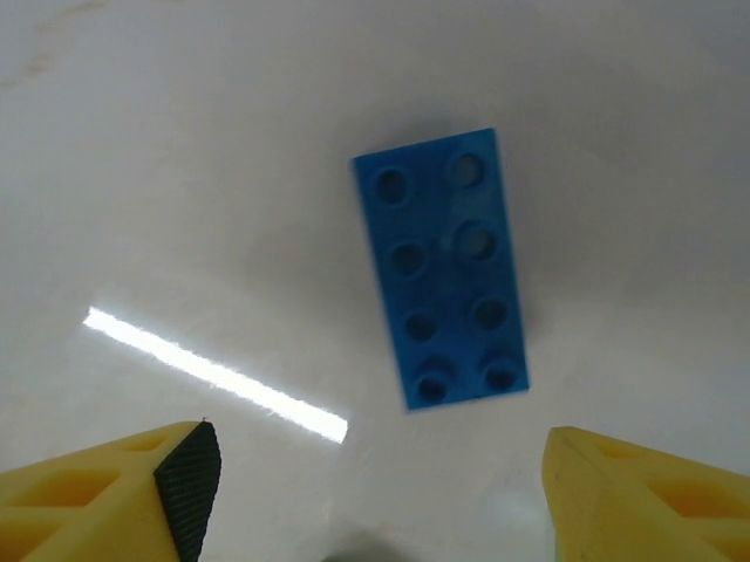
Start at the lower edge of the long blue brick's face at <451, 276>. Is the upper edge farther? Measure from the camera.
no
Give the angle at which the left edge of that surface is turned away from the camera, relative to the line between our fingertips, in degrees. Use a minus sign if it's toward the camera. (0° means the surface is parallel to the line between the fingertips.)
4
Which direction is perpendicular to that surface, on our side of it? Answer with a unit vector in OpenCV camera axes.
(-0.08, 0.27, -0.96)
